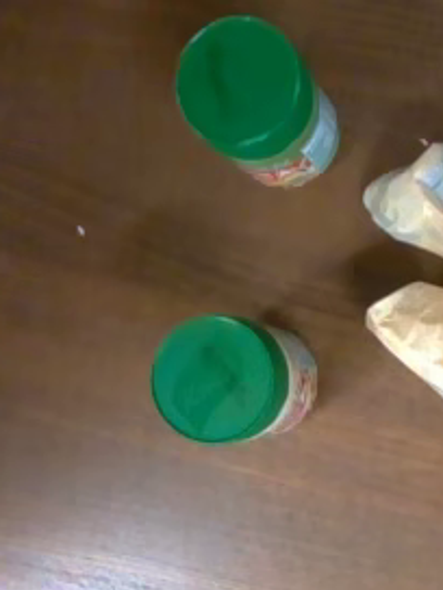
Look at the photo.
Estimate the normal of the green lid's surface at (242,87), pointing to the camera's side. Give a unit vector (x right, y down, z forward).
(-0.41, -0.11, -0.91)
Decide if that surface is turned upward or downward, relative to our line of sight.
up
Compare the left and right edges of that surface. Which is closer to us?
right
